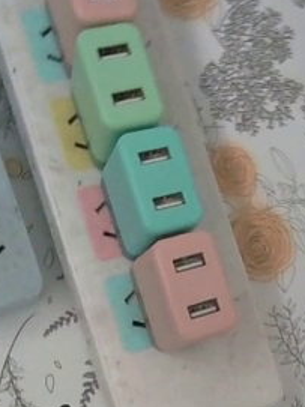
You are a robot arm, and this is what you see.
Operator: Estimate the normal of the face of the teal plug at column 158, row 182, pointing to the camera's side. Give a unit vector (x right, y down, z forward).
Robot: [0.23, -0.32, -0.92]
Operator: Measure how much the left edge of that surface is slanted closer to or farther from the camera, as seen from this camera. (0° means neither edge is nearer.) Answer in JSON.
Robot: {"direction": "closer", "degrees": 15}
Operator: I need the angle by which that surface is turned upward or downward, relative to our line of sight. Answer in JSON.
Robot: {"direction": "up", "degrees": 21}
